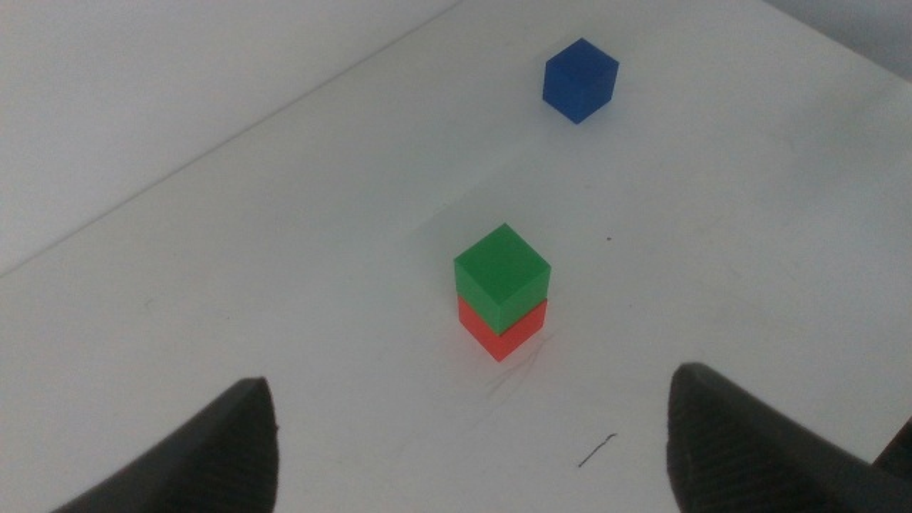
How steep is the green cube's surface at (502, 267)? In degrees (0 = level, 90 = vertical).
7°
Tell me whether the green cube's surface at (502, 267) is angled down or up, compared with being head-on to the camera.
up
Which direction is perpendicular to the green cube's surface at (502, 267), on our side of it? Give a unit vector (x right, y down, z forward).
[-0.05, -0.45, -0.89]
